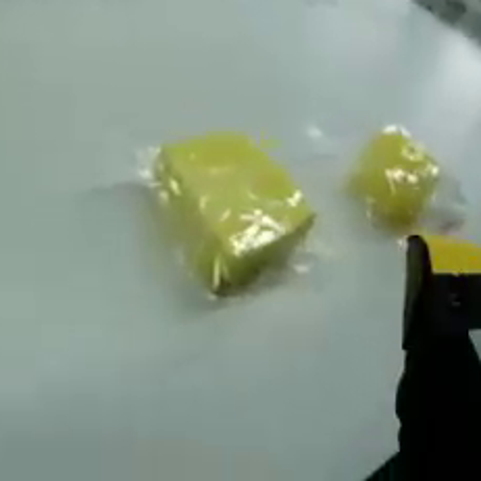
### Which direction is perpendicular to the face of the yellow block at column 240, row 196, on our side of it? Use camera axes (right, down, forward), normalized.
[0.39, -0.53, -0.76]

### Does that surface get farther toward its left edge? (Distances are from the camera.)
no

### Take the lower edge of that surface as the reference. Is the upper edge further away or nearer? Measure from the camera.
further away

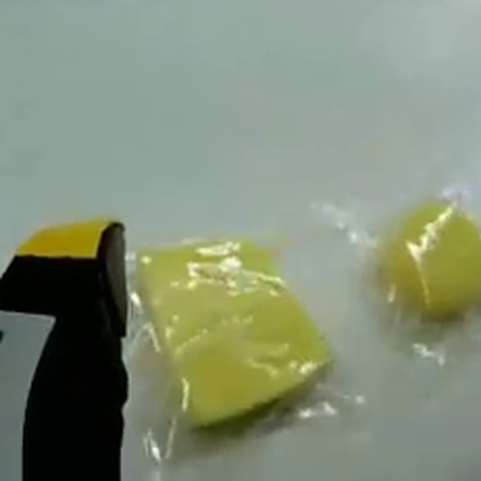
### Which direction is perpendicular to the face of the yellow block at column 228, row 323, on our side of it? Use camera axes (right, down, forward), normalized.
[0.30, -0.45, -0.84]

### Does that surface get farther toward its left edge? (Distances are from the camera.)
no

